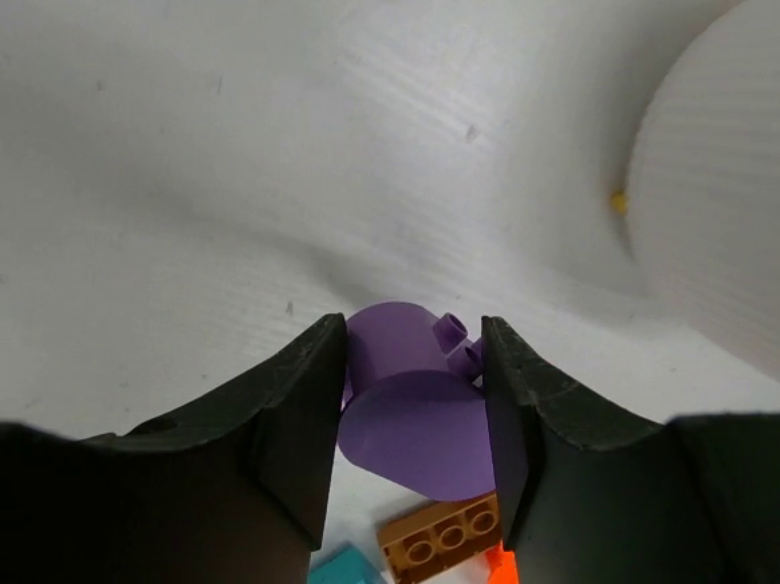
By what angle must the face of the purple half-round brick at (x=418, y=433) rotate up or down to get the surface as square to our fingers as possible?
turn it 18 degrees down
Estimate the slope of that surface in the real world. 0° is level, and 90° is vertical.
16 degrees
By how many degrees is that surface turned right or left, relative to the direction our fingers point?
10 degrees right
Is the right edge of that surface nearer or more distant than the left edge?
more distant
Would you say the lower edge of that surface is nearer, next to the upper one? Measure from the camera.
no
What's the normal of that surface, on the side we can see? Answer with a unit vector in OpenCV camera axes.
x=0.09, y=0.57, z=-0.82
